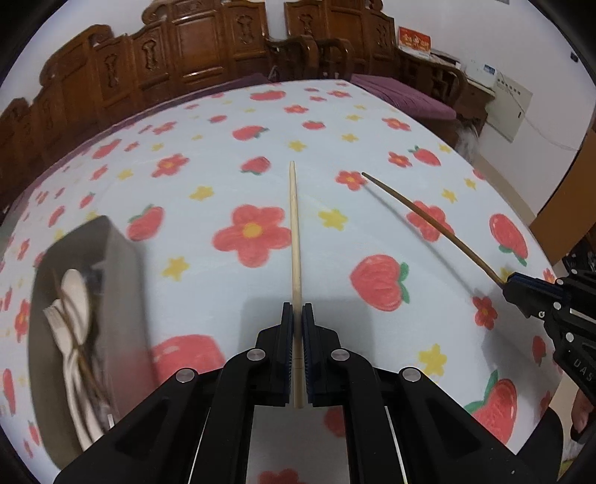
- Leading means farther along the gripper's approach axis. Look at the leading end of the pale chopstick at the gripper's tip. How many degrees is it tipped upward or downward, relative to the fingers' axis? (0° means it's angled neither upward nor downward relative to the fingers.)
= up by 42°
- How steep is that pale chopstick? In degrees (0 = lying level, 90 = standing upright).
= 0°
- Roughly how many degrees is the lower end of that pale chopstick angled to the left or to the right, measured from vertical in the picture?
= right by 2°
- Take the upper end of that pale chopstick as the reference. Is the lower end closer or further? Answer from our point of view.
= closer
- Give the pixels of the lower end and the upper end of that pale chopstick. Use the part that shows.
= (300, 408) and (292, 161)
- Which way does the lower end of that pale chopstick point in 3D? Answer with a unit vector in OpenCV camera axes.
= x=0.03, y=0.81, z=-0.58
